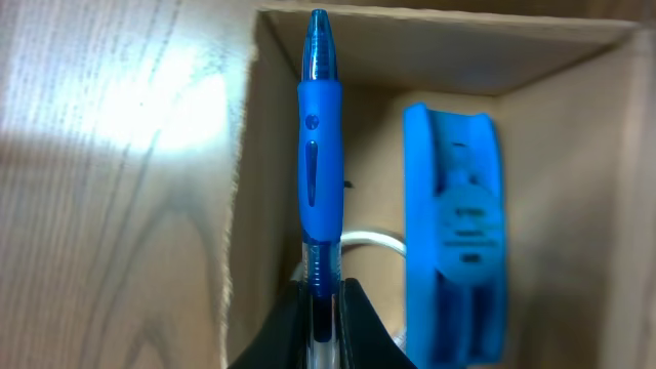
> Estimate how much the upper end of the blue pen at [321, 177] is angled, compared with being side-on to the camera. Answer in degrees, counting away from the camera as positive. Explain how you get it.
Ends: upper [320, 9]; lower [323, 341]
Axis, lower to upper (right, down, forward): (-0.01, -0.99, -0.12)
Result: -7
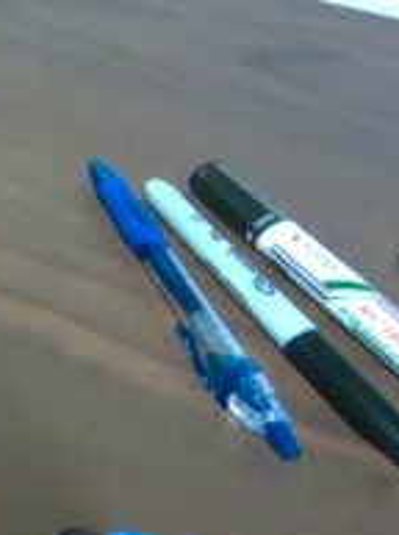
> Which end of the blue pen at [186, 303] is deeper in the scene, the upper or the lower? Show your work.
Ends: upper [95, 160]; lower [287, 461]
Axis, lower to upper (right, down, forward): (-0.40, -0.70, 0.59)
Result: The upper end
